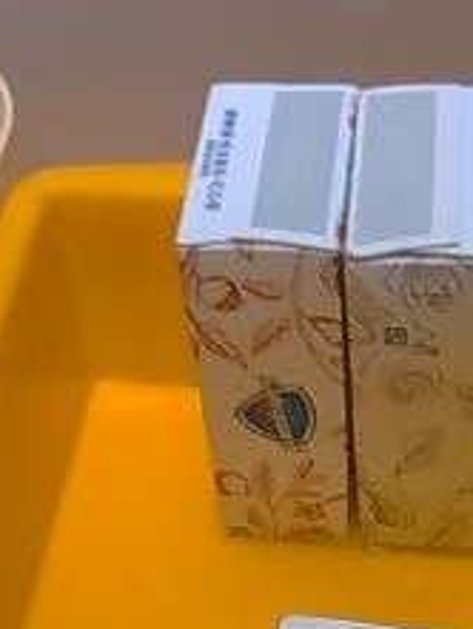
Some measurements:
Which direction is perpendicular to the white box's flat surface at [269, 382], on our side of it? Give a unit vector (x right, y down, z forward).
x=-0.15, y=0.64, z=-0.75
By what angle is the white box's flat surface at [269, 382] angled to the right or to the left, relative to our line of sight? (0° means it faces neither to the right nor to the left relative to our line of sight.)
10° to the left.
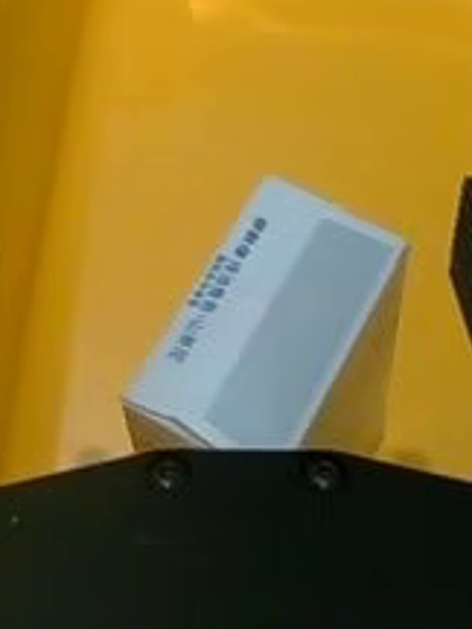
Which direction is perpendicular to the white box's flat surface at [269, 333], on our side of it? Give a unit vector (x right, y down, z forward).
x=0.04, y=-0.41, z=-0.91
